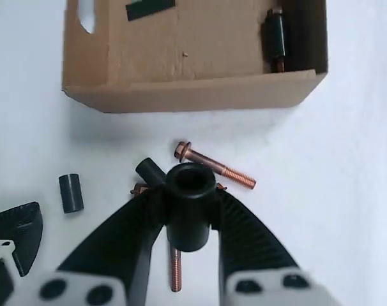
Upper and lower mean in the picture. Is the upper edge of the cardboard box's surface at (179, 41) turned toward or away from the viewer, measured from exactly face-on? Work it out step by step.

Normal (right, down, forward): x=-0.19, y=-0.12, z=-0.97
Result: away

